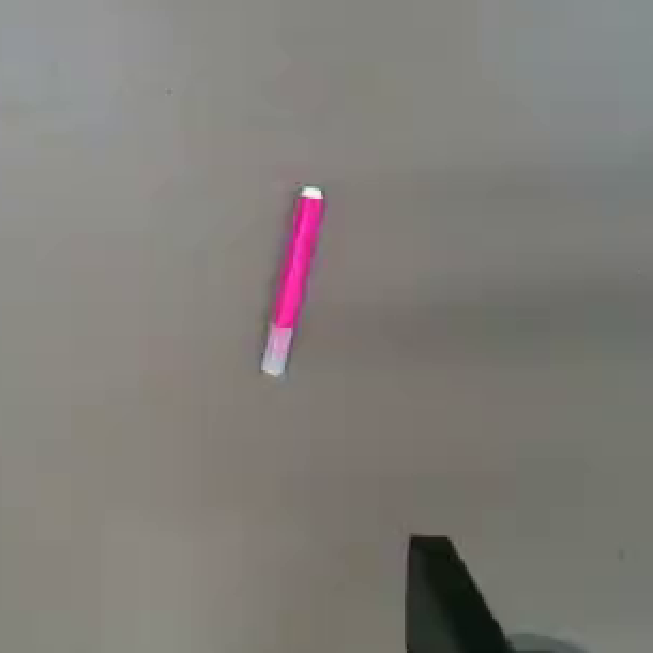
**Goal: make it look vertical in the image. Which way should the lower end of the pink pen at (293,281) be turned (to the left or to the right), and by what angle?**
Turn it 14° to the right.

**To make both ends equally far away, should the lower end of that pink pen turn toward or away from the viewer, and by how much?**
Turn it 10° toward the viewer.

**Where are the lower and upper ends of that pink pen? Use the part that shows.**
(270,375) and (315,187)

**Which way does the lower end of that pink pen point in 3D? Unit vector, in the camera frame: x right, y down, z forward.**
(-0.24, 0.95, 0.22)

